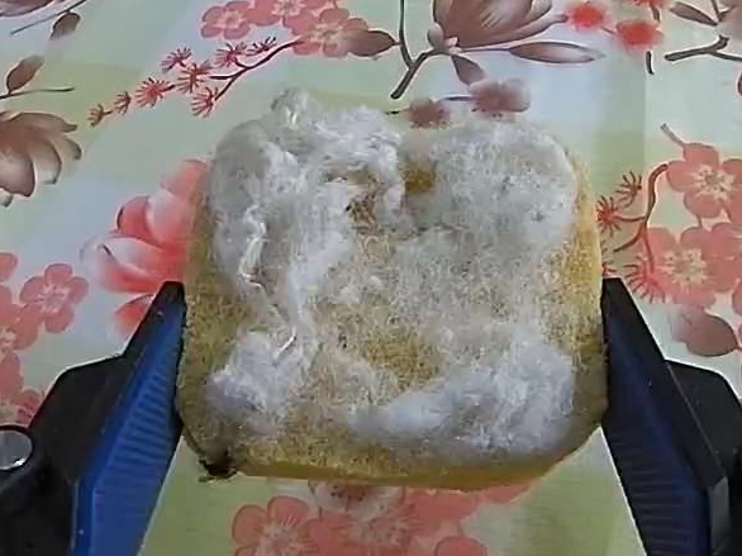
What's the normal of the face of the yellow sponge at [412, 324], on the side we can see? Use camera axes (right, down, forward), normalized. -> x=-0.07, y=-0.32, z=-0.94
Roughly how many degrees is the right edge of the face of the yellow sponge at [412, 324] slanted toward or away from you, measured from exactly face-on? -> 1 degree toward
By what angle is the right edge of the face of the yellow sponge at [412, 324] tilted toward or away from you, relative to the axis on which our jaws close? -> 2 degrees toward
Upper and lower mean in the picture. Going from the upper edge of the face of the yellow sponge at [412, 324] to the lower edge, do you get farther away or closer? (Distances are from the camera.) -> closer
